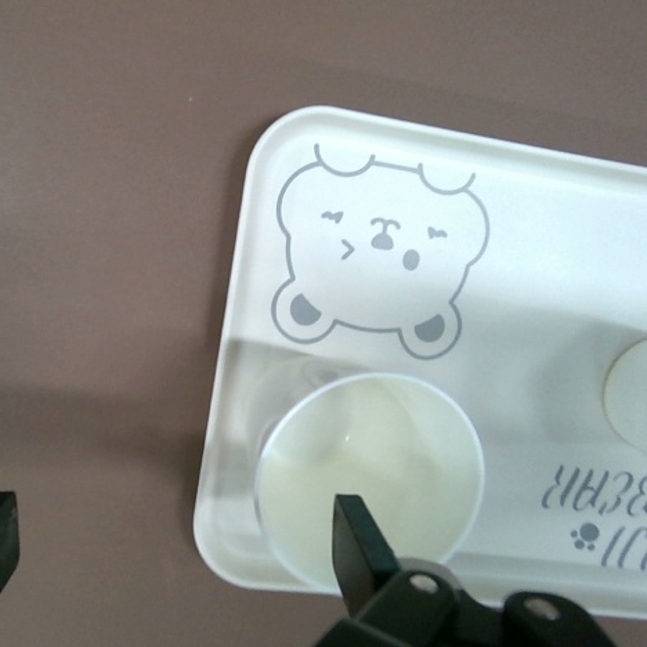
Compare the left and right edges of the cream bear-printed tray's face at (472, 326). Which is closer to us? left
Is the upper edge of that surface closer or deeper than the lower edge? closer
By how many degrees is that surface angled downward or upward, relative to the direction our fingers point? 2° down
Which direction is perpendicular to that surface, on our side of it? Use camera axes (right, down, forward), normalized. [0.30, 0.12, -0.95]
